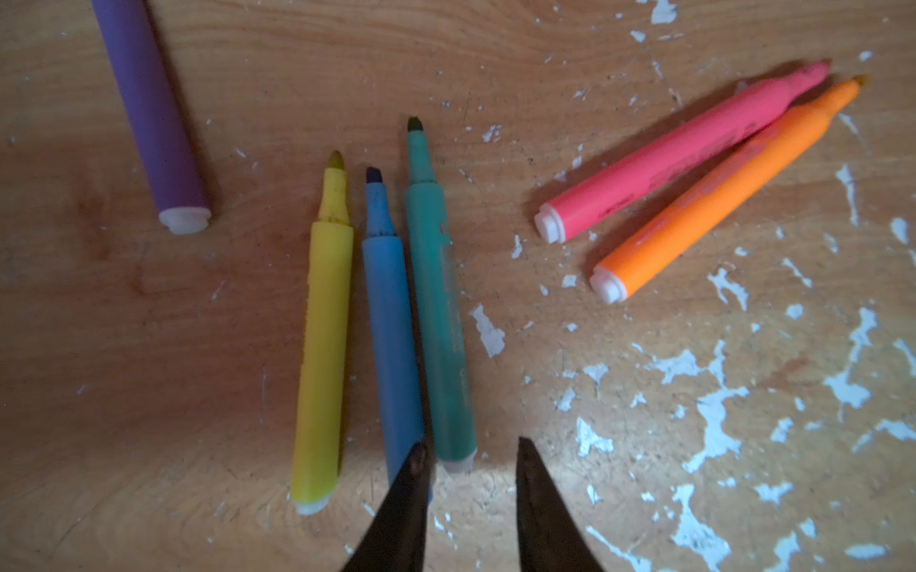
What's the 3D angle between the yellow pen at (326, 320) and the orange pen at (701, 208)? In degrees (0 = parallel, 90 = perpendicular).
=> 49 degrees
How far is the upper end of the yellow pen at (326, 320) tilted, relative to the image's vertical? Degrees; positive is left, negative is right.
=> -4
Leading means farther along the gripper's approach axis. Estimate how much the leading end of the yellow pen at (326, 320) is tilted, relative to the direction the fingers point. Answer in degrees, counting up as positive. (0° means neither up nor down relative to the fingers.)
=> 62
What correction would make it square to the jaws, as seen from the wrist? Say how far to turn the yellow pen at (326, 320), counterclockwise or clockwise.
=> Turn it counterclockwise by 4 degrees
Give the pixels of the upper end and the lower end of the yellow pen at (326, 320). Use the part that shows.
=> (337, 151) and (313, 514)
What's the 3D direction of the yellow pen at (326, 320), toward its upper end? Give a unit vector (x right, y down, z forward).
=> [0.07, -1.00, -0.01]
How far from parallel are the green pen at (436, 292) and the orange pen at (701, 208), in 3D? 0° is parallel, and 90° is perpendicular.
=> 61 degrees
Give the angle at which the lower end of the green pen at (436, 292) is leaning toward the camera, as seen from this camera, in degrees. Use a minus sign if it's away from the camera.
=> 0
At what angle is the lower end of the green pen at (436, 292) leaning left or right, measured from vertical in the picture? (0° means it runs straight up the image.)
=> Right by 7 degrees
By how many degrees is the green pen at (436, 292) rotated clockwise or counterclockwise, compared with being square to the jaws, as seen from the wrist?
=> Counterclockwise by 9 degrees
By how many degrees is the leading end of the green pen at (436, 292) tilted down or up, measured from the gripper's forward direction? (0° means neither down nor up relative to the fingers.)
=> Up by 61 degrees
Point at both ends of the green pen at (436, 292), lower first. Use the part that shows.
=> (459, 473) and (414, 116)
